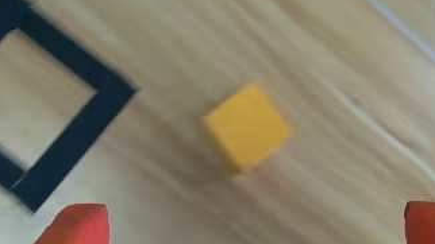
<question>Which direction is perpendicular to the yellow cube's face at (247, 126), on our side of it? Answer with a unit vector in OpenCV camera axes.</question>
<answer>x=0.14, y=-0.14, z=-0.98</answer>
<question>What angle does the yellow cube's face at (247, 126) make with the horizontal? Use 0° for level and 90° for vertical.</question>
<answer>0°</answer>
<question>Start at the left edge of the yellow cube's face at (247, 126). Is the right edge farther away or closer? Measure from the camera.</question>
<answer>Farther away</answer>
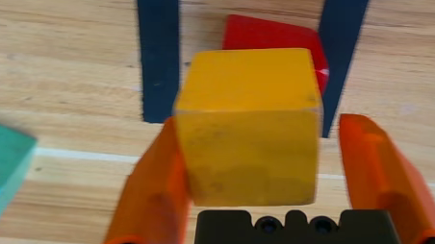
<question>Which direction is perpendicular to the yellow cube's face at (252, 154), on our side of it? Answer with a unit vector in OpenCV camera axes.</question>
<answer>x=-0.08, y=0.57, z=-0.82</answer>
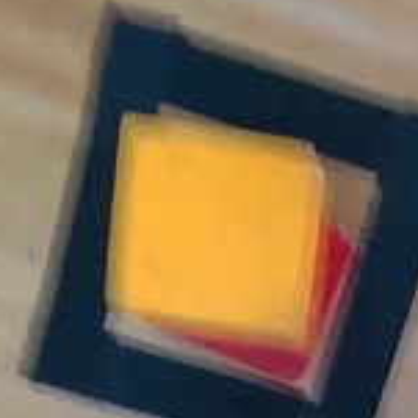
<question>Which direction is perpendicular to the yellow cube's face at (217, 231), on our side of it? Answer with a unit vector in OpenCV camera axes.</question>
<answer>x=-0.17, y=-0.15, z=-0.97</answer>
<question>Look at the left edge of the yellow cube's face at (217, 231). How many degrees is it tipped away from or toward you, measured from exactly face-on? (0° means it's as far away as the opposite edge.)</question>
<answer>9° away from me</answer>
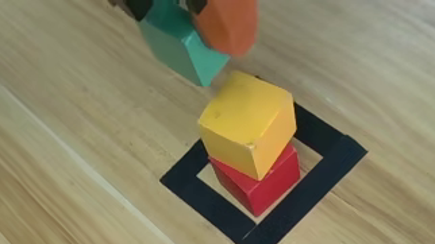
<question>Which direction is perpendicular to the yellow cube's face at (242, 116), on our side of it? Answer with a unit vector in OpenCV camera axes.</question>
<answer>x=-0.23, y=-0.54, z=-0.81</answer>
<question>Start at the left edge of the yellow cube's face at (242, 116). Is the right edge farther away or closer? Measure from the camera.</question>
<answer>Closer</answer>
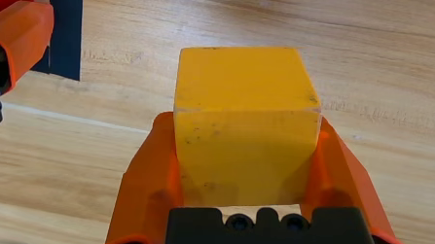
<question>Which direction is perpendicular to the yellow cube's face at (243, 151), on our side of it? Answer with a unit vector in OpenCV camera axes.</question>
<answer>x=0.10, y=0.54, z=-0.84</answer>
